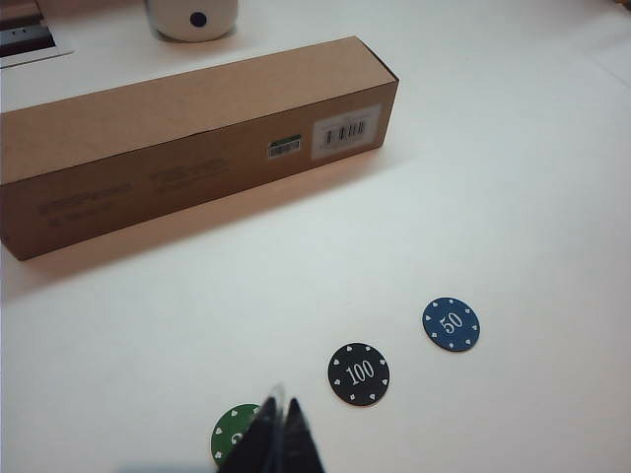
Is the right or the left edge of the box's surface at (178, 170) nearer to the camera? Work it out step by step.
Normal (right, down, forward): [0.46, 0.73, -0.52]
Result: left
